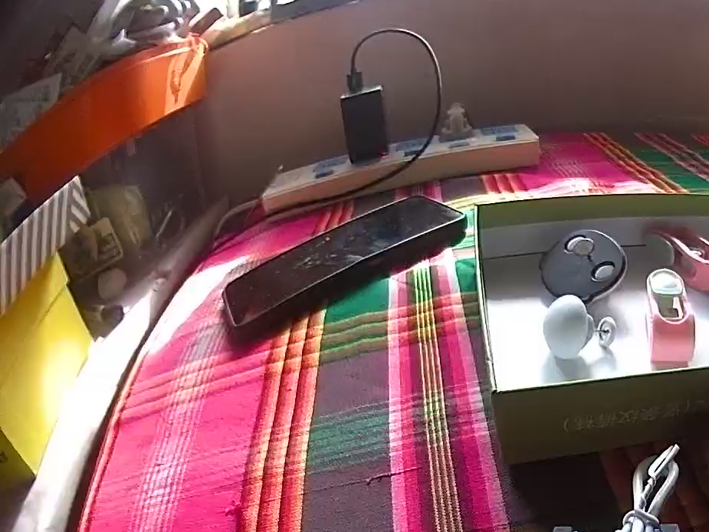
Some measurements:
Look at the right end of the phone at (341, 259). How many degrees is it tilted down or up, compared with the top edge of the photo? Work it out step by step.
Ends: right (462, 210); left (227, 320)
Result: Up by 25°.
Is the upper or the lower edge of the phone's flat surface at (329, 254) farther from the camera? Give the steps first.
Normal (right, down, forward): [-0.27, -0.86, -0.43]
Result: Upper.
